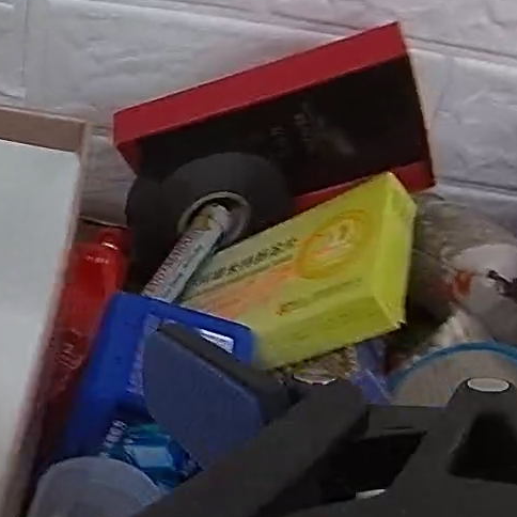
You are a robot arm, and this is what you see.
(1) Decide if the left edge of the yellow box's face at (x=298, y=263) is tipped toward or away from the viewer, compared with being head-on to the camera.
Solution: away
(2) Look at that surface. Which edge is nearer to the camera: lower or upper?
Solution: lower
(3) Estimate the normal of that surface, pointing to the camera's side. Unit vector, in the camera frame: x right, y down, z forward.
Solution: (-0.57, -0.67, -0.47)
